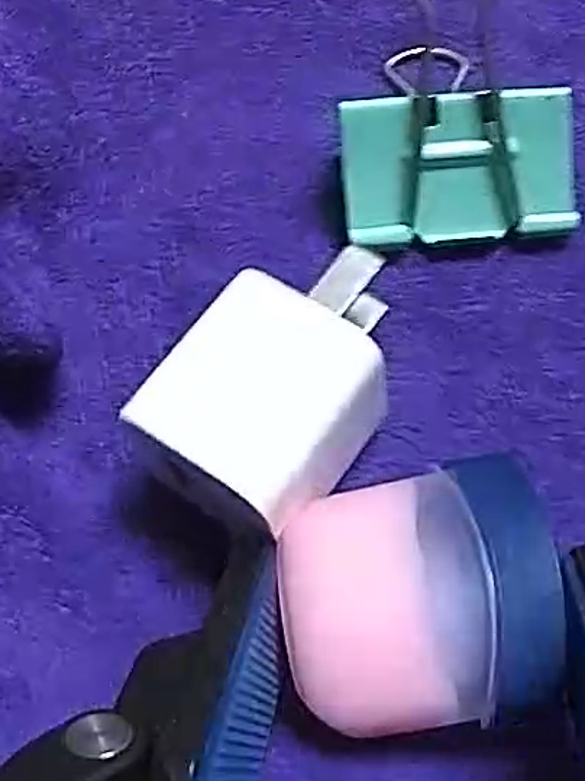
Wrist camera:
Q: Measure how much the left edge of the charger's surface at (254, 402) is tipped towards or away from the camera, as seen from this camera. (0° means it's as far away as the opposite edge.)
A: Away by 8°
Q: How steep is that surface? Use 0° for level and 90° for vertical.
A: 5°
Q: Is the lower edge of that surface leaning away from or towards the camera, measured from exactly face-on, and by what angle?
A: Towards by 23°
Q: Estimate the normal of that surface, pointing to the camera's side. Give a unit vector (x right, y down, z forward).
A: [-0.08, -0.40, -0.91]
